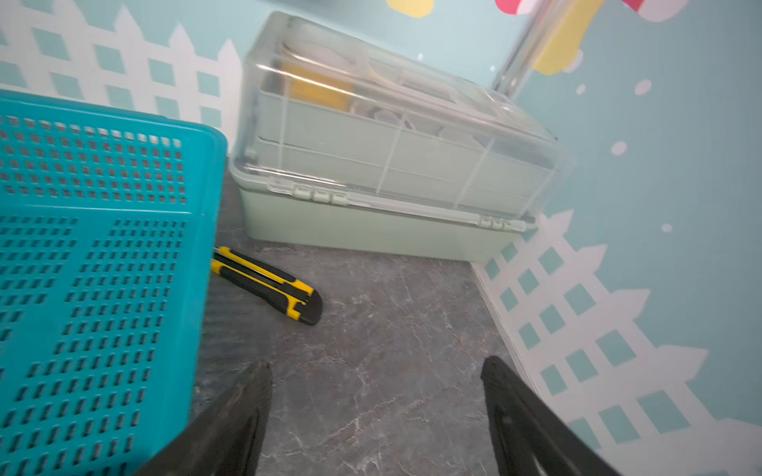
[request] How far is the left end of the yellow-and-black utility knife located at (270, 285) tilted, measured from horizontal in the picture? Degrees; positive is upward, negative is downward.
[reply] 30
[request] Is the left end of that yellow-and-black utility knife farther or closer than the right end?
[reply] Farther
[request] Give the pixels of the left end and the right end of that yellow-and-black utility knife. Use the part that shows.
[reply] (212, 252) and (322, 315)
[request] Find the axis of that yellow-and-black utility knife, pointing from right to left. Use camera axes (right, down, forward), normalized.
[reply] x=-0.90, y=-0.43, z=0.08
